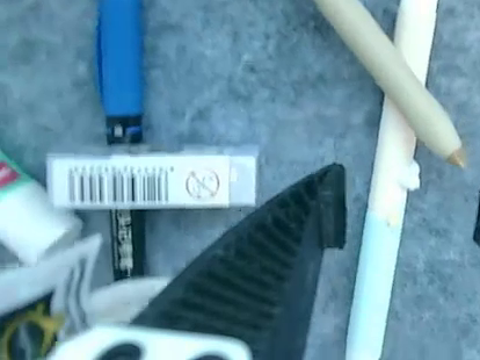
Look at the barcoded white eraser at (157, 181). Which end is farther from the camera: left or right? Left
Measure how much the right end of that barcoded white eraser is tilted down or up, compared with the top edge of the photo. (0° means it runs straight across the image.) 0 degrees
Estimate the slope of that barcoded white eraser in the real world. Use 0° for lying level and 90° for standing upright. 15 degrees
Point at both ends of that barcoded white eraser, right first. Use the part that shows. (256, 180) and (44, 181)
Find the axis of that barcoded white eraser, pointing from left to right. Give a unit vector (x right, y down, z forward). x=1.00, y=0.02, z=-0.10
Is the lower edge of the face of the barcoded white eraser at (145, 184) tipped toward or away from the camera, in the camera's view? Away
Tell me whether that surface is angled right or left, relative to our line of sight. Left
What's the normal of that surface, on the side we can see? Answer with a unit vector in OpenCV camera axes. x=-0.10, y=0.28, z=-0.95
